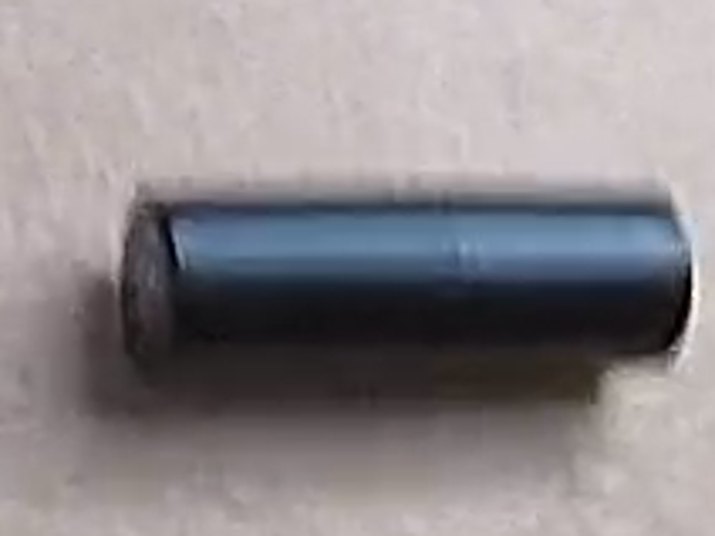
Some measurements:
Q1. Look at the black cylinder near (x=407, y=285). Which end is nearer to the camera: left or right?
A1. left

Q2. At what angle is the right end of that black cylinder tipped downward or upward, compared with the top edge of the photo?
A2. 0°

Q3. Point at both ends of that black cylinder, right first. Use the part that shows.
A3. (x=690, y=285) and (x=122, y=287)

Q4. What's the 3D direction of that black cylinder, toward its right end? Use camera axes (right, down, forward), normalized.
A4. x=0.93, y=-0.01, z=0.38

